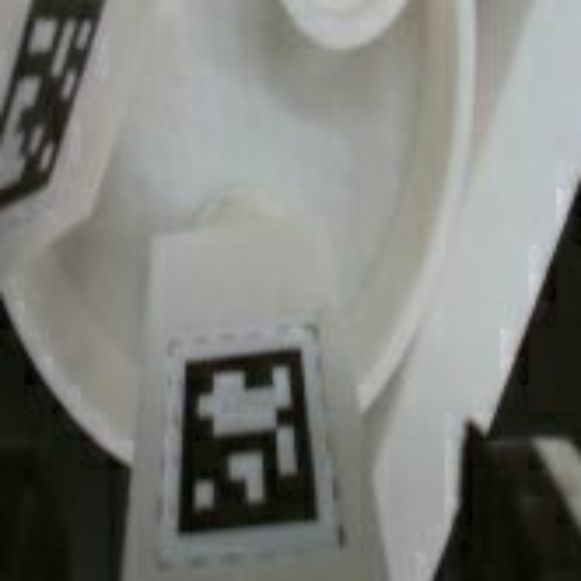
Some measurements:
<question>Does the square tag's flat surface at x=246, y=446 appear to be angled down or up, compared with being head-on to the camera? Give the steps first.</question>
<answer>Normal (right, down, forward): x=0.00, y=-0.78, z=-0.63
Result: Up.</answer>
